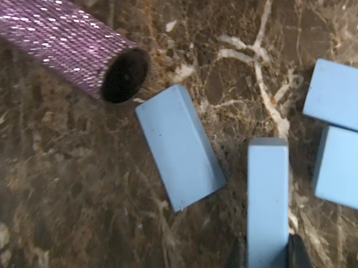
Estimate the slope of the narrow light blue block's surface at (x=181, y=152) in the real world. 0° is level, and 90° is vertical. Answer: 1°.
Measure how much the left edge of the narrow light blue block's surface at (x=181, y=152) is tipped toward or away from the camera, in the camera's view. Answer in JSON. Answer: {"direction": "away", "degrees": 27}
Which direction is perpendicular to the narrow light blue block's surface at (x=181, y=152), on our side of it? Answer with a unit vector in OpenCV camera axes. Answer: x=-0.45, y=-0.01, z=-0.89
